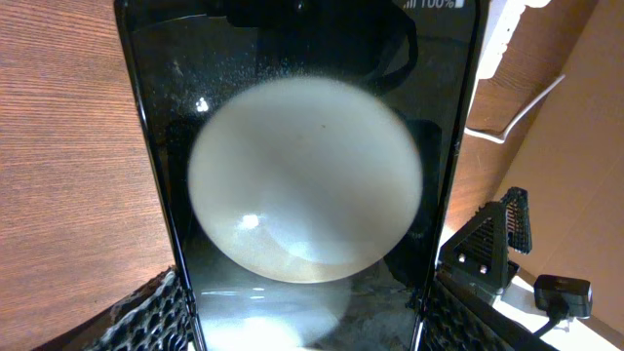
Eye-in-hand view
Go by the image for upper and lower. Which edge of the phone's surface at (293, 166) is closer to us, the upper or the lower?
upper
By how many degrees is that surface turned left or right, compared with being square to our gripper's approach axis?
right by 2 degrees
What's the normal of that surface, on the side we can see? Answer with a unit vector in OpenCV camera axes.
[0.04, 0.38, -0.93]
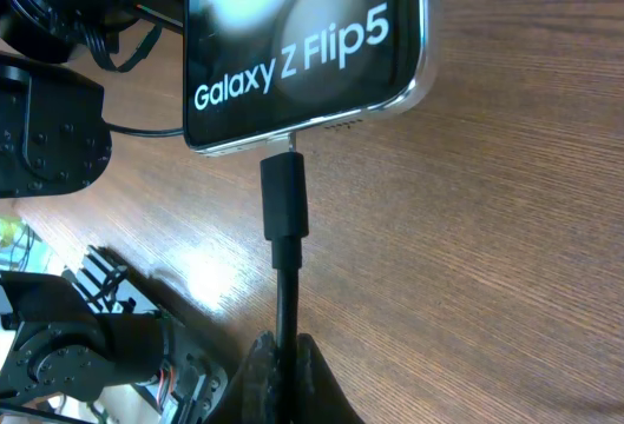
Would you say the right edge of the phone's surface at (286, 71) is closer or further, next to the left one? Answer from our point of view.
closer
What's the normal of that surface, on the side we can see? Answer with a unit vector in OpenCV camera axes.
[-0.62, 0.00, -0.79]
